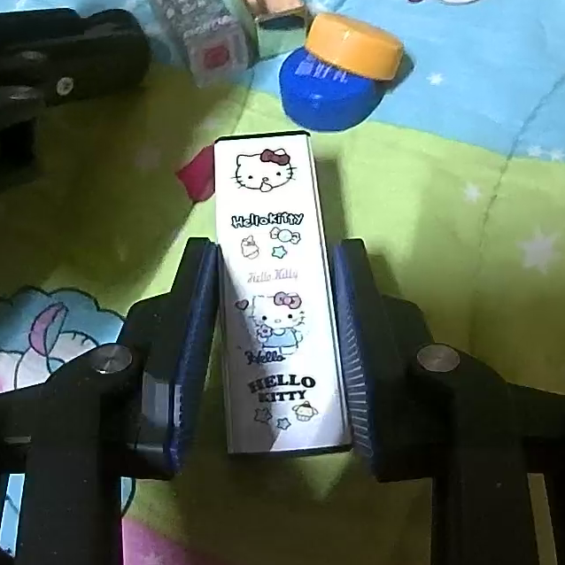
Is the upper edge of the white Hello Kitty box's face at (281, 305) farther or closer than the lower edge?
farther

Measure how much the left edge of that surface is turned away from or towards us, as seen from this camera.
away by 2°

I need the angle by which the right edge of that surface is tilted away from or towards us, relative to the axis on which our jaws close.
towards by 3°

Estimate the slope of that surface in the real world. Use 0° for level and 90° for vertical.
2°

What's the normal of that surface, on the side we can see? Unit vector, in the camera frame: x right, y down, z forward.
x=-0.04, y=-0.38, z=-0.93

